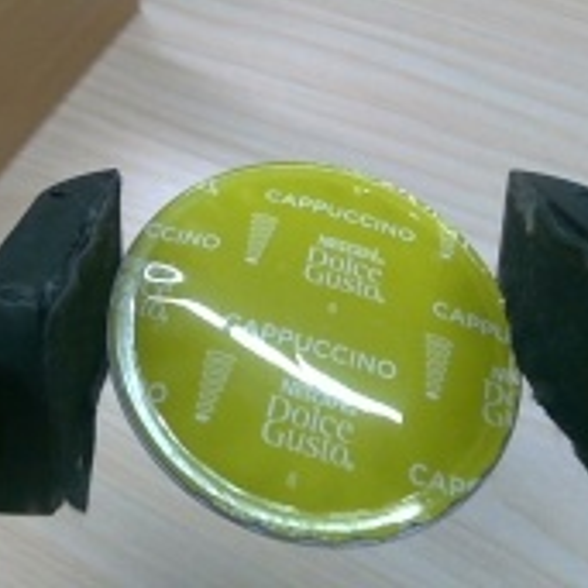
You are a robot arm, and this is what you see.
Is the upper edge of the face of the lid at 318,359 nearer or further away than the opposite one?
Further away
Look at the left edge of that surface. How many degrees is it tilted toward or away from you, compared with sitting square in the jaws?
4° toward me
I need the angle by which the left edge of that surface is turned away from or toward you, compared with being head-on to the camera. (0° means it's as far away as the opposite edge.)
10° toward me
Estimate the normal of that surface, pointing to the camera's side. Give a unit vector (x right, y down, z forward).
x=0.14, y=-0.41, z=-0.90
